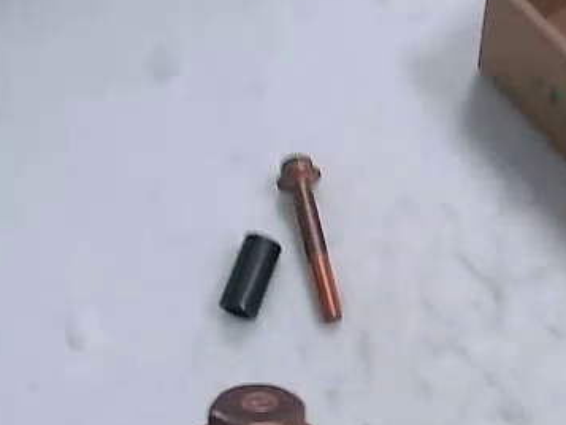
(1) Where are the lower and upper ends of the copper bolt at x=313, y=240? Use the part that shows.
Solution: x=334, y=321 and x=292, y=155
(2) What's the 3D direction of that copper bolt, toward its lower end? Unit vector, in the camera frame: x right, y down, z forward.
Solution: (0.21, 0.85, -0.48)
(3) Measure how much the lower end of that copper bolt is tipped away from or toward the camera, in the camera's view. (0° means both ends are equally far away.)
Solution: 26° toward
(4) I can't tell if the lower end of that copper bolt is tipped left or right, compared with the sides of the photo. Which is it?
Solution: right
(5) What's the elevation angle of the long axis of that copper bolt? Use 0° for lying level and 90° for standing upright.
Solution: 1°
